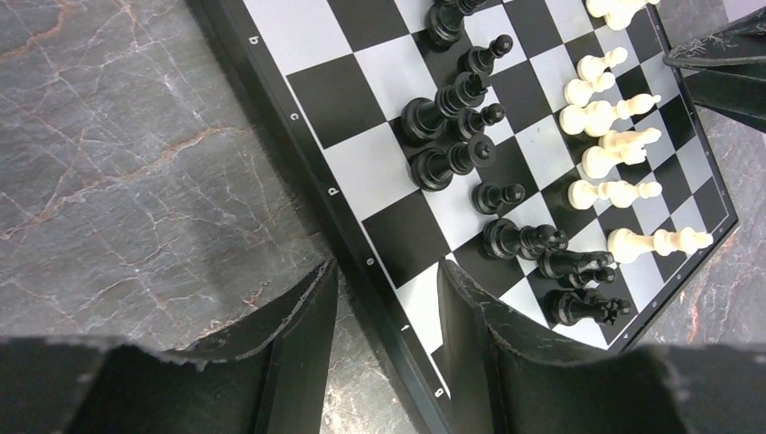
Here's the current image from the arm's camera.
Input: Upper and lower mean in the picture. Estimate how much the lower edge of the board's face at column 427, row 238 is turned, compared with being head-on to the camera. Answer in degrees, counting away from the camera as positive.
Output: -3
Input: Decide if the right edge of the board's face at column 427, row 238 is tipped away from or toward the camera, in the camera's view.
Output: Away.
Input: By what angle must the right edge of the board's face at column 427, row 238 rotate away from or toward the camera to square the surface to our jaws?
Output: Turn it 25 deg toward the camera.
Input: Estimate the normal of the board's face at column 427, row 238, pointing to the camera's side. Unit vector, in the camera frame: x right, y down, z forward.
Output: x=0.41, y=-0.10, z=-0.91
